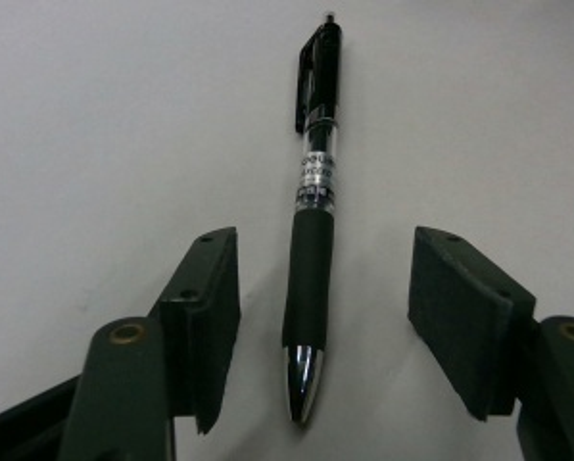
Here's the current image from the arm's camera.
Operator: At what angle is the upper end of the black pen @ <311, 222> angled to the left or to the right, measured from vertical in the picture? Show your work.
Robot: Ends: upper <321, 15>; lower <300, 423>
Result: 3° to the right
